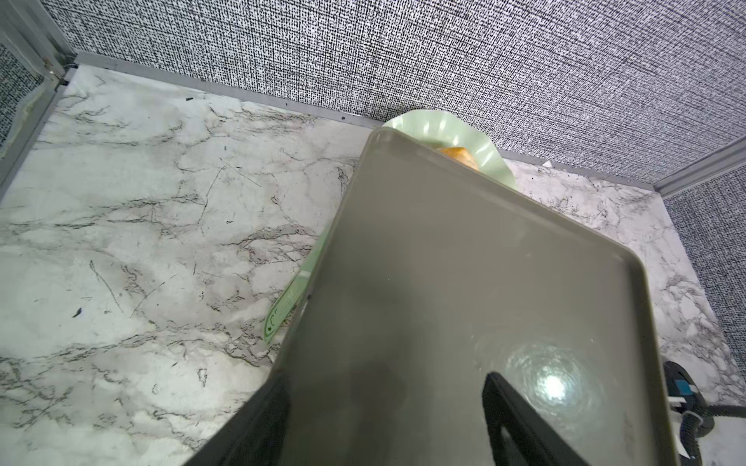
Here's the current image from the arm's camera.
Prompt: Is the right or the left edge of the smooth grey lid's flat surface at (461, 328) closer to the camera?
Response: left

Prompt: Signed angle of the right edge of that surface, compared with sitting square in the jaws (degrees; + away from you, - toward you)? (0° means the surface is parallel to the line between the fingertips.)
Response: 16

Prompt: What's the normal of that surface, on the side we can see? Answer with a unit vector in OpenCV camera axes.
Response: (0.25, -0.37, -0.90)

